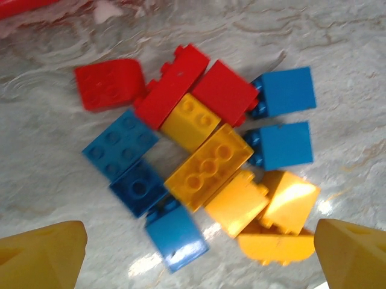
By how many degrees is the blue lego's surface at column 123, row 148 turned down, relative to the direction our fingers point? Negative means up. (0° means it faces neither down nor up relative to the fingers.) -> -24
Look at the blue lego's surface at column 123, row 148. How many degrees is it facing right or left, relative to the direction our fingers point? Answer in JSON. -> {"direction": "right", "degrees": 7}
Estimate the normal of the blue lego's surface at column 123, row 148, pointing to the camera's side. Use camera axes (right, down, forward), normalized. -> [0.08, 0.03, -1.00]
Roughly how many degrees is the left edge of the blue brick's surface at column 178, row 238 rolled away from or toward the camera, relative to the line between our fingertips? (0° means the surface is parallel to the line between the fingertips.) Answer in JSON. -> {"direction": "toward", "degrees": 5}
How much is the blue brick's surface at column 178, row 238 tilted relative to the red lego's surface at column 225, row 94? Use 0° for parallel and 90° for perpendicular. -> 1 degree
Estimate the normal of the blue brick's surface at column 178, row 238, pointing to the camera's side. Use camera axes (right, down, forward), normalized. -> [0.07, 0.01, -1.00]
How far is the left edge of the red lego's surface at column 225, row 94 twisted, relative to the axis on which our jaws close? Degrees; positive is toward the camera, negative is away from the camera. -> 6
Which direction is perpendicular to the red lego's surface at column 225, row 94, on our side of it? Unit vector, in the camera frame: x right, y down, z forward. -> [0.08, 0.03, -1.00]
